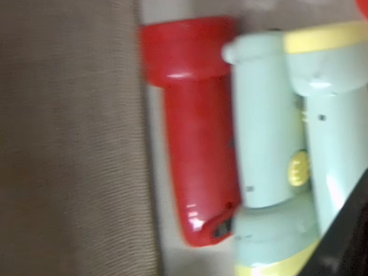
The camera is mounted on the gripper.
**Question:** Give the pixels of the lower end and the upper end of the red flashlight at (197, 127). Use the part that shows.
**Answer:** (211, 245) and (184, 19)

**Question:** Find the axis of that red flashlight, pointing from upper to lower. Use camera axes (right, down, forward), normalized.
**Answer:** [0.19, 0.95, 0.25]

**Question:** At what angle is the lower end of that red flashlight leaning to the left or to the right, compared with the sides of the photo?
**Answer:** Right by 7 degrees.

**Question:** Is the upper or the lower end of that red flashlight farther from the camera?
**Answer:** Lower.

